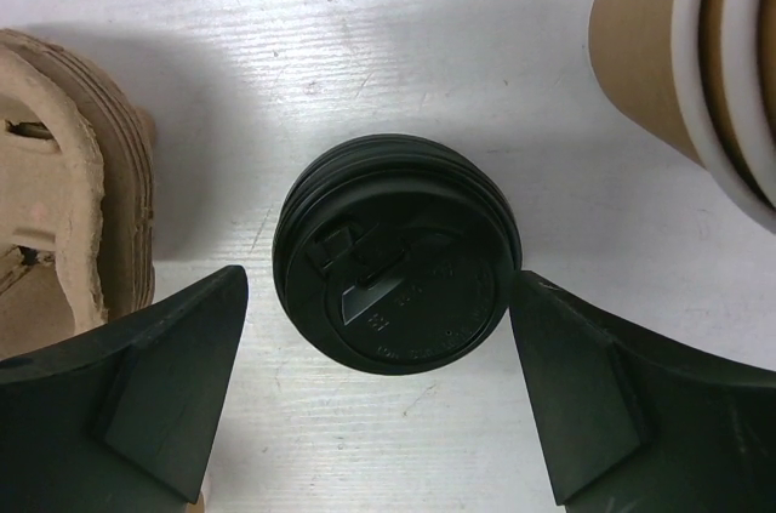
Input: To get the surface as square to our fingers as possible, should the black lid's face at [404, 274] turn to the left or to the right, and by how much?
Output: turn it 6 degrees left
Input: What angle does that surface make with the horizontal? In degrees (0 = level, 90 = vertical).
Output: 13 degrees
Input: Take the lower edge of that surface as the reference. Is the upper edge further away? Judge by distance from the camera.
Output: no
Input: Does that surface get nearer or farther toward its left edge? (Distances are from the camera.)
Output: nearer
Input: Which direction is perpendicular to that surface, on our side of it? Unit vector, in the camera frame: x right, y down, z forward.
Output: x=0.10, y=0.50, z=-0.86
